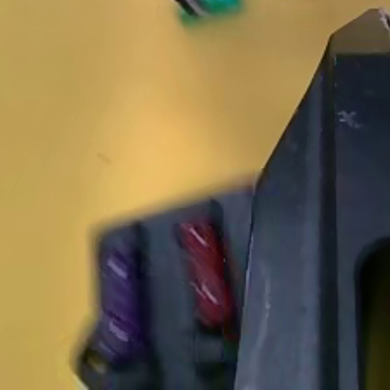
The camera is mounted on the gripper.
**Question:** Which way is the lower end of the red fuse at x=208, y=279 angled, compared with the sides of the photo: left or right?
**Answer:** Right.

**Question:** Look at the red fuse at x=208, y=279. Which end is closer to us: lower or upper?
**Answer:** Lower.

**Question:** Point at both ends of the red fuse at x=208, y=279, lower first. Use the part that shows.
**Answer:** x=223, y=342 and x=195, y=219

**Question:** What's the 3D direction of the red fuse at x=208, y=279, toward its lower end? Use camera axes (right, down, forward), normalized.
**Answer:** (0.22, 0.85, -0.47)

